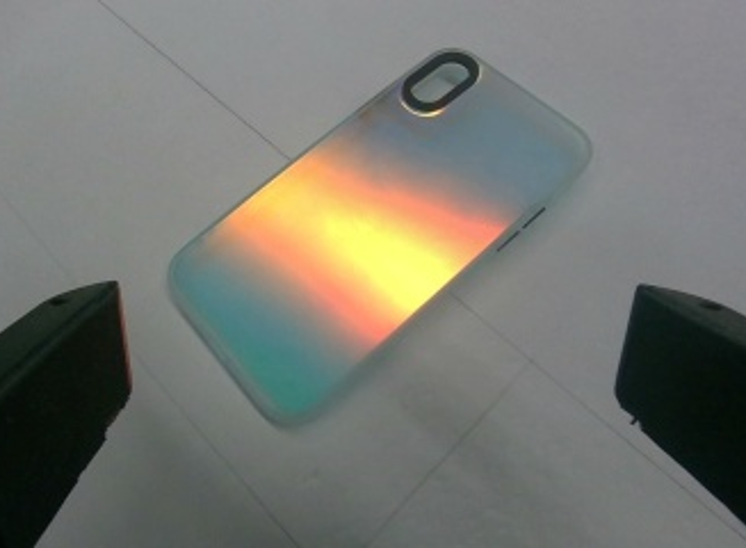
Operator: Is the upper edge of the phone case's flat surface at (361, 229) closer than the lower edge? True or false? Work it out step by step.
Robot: Normal (right, down, forward): (-0.01, -0.33, -0.94)
Result: False.
